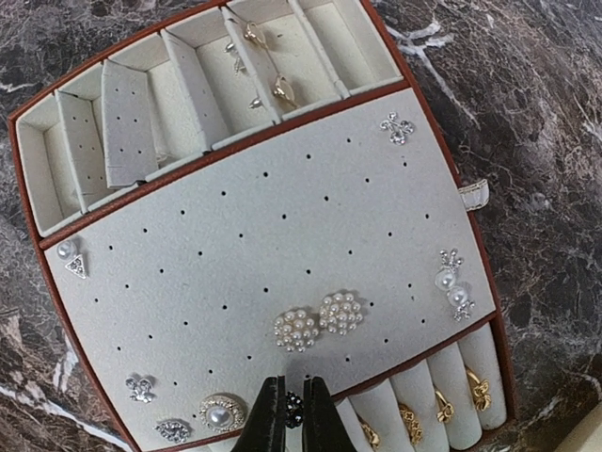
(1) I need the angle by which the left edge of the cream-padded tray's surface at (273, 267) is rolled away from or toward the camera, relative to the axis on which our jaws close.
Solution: 2° toward
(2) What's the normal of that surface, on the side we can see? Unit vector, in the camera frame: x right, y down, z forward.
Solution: (0.06, -0.01, -1.00)
